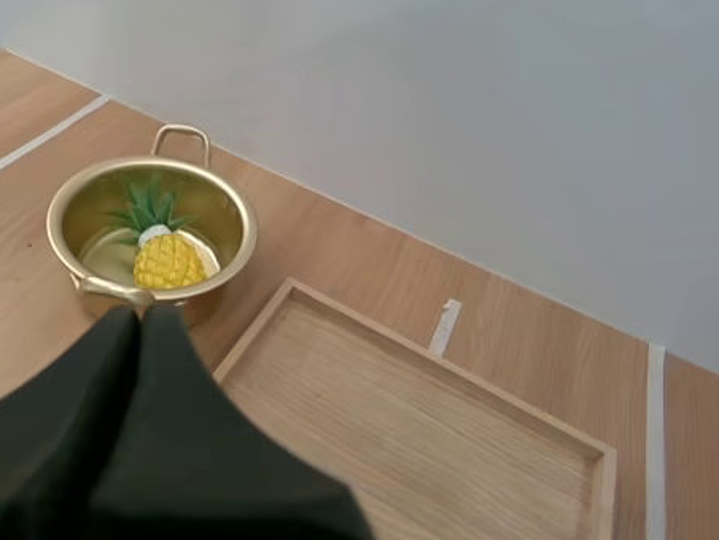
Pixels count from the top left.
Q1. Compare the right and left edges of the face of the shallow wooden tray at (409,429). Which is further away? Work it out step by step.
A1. Normal (right, down, forward): x=0.25, y=-0.68, z=-0.69
Result: the right edge

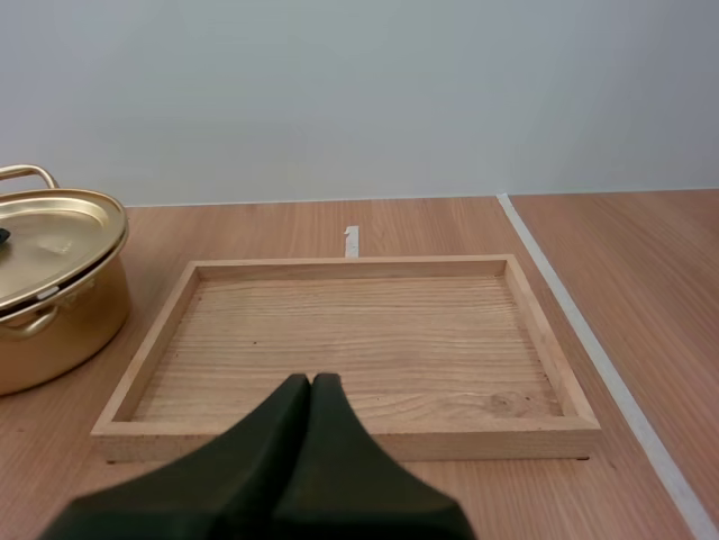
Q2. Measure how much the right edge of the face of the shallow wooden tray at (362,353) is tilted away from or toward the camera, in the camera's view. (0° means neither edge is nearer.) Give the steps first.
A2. Normal (right, down, forward): x=-0.04, y=-0.81, z=-0.59
Result: toward the camera by 3 degrees

